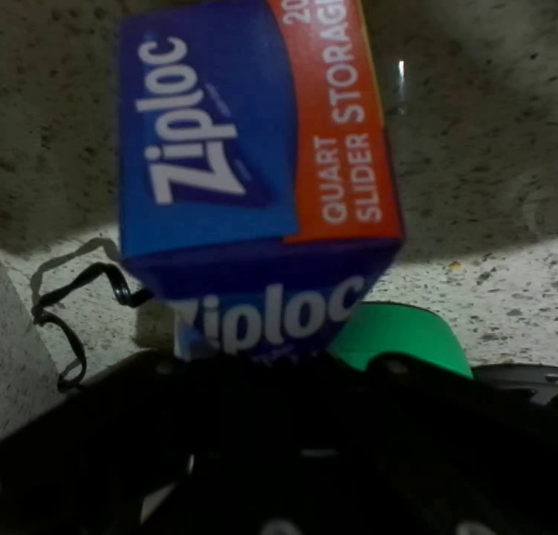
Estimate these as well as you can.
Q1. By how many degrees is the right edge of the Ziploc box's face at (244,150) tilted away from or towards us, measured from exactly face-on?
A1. away by 6 degrees

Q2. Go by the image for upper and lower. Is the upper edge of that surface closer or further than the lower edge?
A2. further

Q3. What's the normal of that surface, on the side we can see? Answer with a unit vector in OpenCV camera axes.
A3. [0.16, -0.33, -0.93]

